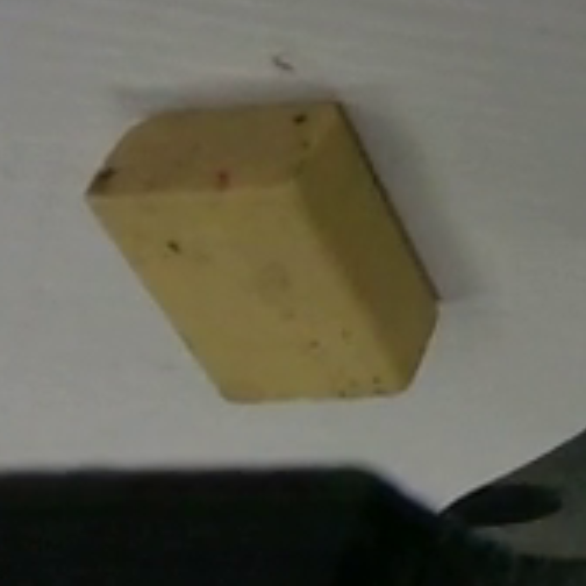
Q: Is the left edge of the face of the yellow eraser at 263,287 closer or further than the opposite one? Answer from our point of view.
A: further
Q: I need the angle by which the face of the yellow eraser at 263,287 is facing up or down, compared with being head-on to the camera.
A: down by 48°
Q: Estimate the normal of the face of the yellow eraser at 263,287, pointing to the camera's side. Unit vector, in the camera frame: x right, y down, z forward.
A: (-0.29, 0.72, -0.63)
